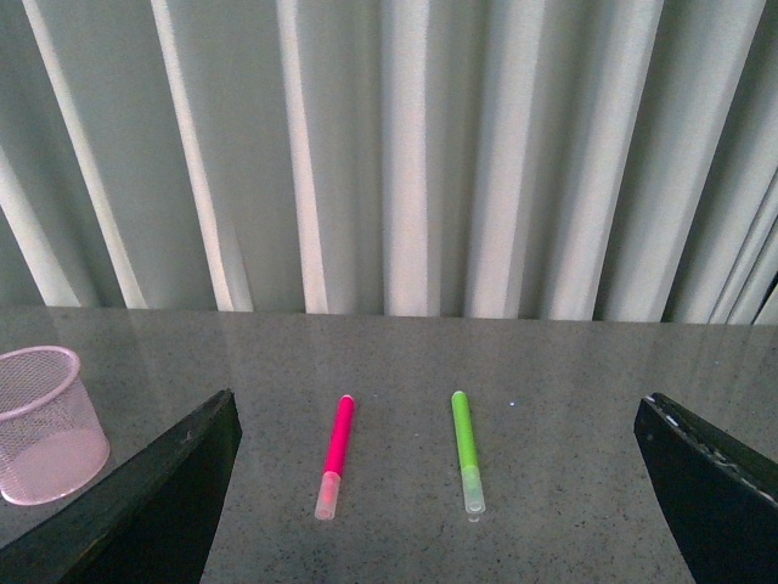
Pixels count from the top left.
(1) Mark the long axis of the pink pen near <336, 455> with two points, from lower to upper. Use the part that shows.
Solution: <323, 519> and <347, 394>
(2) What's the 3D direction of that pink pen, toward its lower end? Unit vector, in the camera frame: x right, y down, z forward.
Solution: x=-0.06, y=0.50, z=-0.86
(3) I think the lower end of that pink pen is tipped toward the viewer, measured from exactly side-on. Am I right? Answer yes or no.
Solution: yes
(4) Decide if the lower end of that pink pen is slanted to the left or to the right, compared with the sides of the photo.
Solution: left
